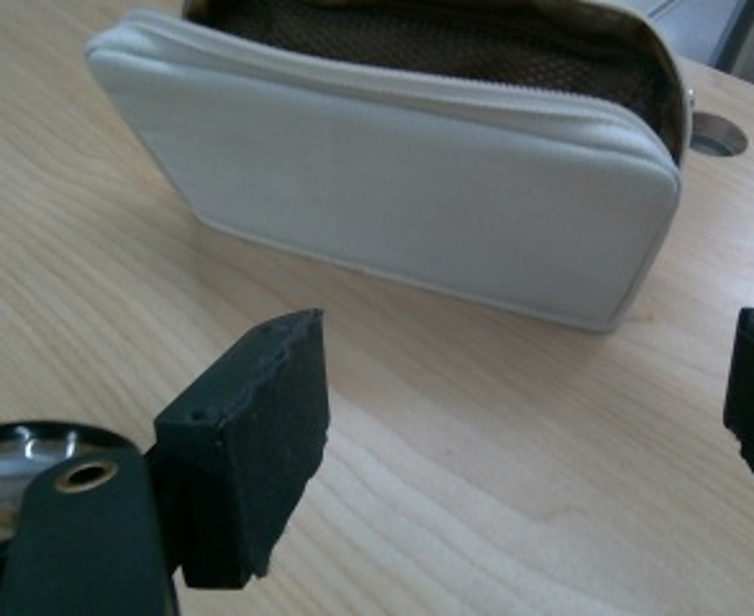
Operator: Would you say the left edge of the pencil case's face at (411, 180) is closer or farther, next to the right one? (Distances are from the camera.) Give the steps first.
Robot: Normal (right, down, forward): [-0.36, 0.82, -0.44]
Result: farther
